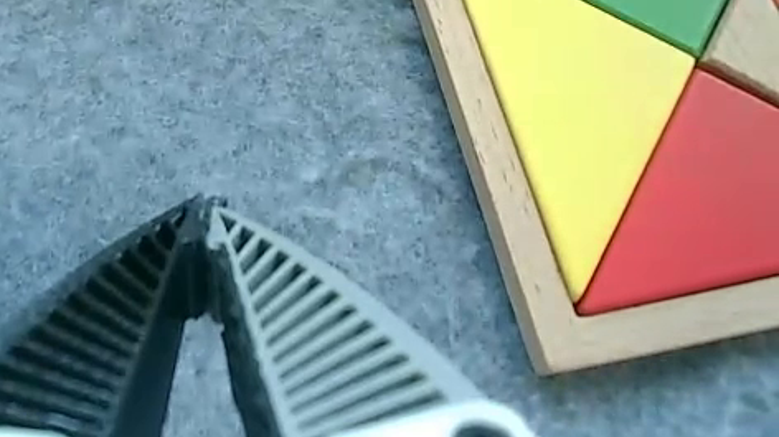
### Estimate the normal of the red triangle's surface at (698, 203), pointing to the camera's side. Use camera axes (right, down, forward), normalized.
[0.17, -0.26, -0.95]

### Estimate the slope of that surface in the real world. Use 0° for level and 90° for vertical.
1 degree

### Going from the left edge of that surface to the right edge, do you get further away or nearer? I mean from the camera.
Further away

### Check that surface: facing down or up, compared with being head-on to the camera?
Up

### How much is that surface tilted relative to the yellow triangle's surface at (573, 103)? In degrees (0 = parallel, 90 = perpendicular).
1 degree

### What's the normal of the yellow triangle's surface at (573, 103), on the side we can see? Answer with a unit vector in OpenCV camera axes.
[0.15, -0.27, -0.95]

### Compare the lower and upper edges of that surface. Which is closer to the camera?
The lower edge

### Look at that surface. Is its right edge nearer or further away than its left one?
Further away

